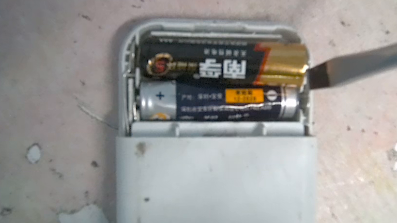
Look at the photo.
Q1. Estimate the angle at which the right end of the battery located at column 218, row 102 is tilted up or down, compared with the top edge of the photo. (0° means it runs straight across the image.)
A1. 3° down.

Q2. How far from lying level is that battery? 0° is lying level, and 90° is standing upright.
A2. 1°.

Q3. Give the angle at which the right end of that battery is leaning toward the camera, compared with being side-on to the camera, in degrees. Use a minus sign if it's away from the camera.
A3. -6

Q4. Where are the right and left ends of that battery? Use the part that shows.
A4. column 298, row 107 and column 139, row 98

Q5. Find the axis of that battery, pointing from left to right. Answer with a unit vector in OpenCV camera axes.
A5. x=1.00, y=0.05, z=0.03

